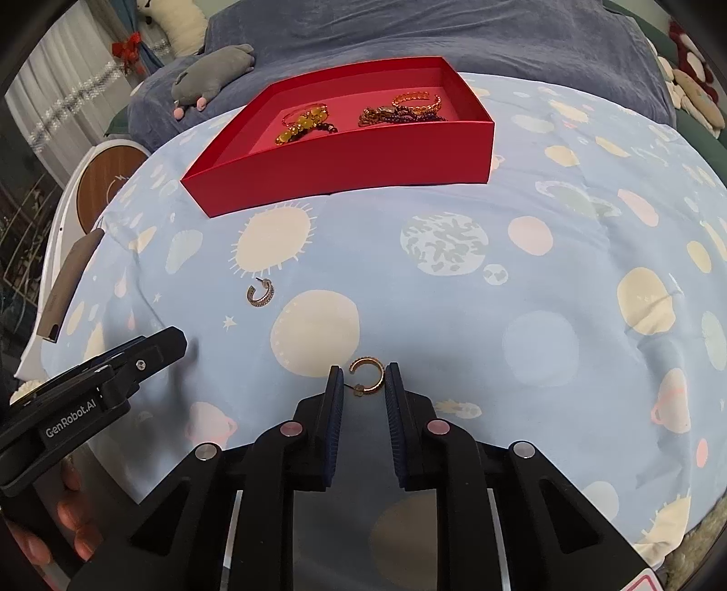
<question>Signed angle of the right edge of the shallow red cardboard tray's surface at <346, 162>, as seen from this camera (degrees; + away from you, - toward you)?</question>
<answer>-8</answer>
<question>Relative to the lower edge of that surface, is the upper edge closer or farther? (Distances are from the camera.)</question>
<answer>closer</answer>
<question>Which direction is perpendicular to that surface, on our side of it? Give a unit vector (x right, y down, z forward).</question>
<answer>x=-0.07, y=0.87, z=-0.48</answer>
